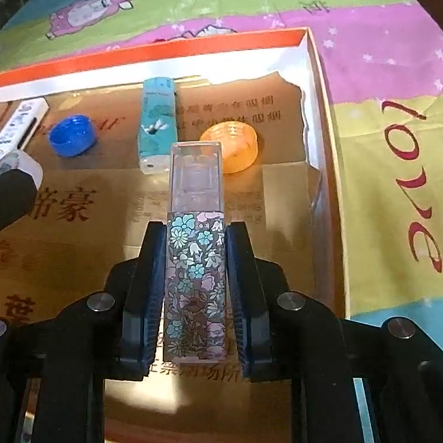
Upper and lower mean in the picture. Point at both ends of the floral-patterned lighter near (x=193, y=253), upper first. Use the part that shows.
(x=192, y=142) and (x=195, y=362)
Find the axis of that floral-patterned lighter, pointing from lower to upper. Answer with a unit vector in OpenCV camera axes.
(-0.05, -0.92, 0.39)
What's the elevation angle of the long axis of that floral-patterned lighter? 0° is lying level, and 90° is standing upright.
7°
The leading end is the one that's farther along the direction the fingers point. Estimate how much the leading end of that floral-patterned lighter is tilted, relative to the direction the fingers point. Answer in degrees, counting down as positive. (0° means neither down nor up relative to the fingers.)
-39
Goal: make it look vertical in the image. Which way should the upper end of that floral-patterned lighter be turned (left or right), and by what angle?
Turn it 1° right
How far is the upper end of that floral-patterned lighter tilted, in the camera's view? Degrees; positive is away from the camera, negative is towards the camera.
20
